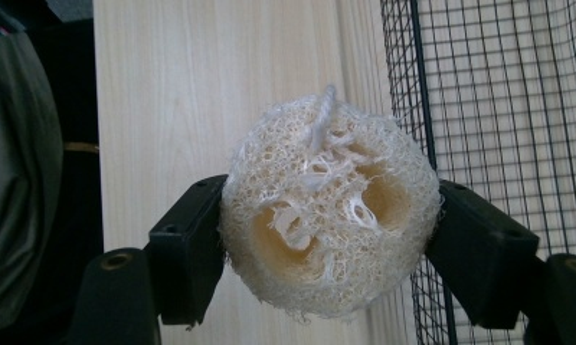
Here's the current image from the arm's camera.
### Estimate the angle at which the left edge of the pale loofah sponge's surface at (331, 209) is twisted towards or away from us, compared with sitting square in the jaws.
1° away

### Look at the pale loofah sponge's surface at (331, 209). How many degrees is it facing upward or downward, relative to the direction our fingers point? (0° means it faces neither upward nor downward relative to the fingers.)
9° up

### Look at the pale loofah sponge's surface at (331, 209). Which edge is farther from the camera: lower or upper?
Lower

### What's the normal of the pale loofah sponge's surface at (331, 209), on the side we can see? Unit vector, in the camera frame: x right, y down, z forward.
[-0.03, 0.14, -0.99]

